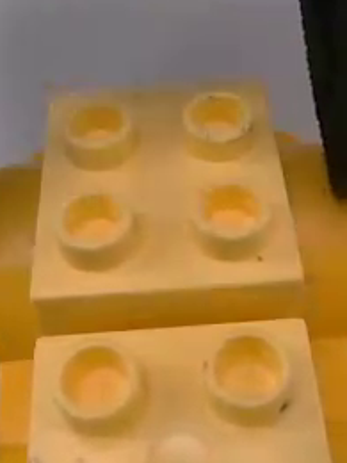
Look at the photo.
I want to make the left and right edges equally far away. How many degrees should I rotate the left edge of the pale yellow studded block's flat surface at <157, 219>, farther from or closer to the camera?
turn it closer to the camera by 3 deg

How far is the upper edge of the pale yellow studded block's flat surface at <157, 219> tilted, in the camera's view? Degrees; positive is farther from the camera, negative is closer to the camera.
34

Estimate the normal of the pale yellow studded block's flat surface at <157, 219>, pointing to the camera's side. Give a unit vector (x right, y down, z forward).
(-0.02, -0.54, -0.84)

